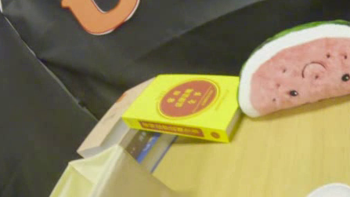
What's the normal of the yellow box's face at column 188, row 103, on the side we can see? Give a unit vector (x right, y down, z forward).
[-0.33, -0.74, -0.58]
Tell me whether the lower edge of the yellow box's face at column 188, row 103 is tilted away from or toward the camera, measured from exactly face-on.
Toward the camera
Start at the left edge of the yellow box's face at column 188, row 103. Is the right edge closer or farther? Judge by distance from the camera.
Closer
